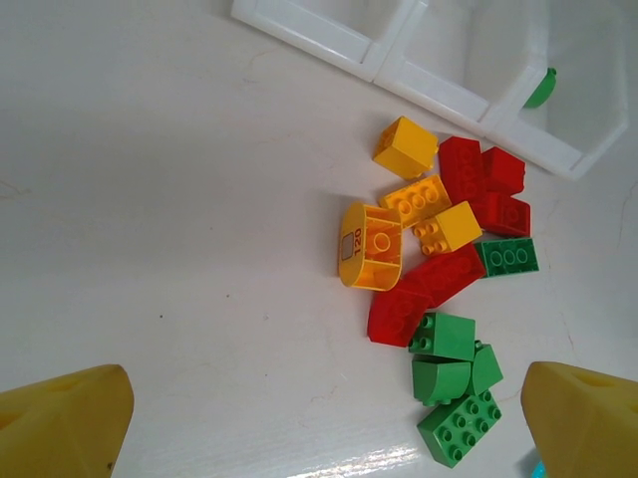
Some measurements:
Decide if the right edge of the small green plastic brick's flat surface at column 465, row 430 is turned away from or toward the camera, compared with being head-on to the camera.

Away from the camera

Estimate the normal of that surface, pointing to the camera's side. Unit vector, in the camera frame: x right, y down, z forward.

x=0.35, y=-0.21, z=-0.91

